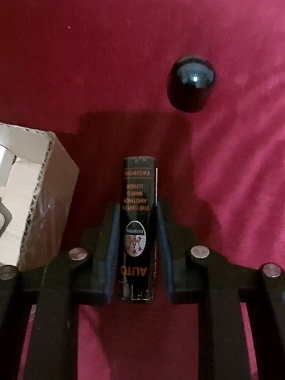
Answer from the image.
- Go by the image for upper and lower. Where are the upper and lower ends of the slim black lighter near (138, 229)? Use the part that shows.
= (140, 156) and (136, 301)
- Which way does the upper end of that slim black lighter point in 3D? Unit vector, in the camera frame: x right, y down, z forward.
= (0.03, -0.99, 0.17)
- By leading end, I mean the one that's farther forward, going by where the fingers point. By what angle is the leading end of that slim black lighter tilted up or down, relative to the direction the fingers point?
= 55° up
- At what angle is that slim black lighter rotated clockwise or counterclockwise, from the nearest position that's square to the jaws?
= 2° clockwise
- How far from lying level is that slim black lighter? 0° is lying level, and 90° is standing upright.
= 1°
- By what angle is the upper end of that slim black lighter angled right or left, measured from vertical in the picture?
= 2° right
